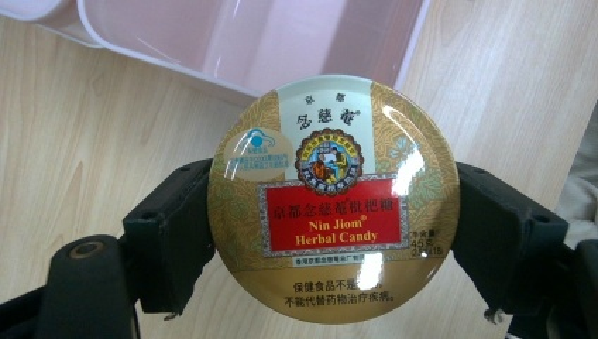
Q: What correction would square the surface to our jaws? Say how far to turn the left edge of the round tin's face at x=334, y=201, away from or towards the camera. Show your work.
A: Normal (right, down, forward): x=-0.03, y=0.08, z=-1.00
Line between the fingertips: x=1.00, y=0.00, z=0.00
Result: turn it towards the camera by 2°
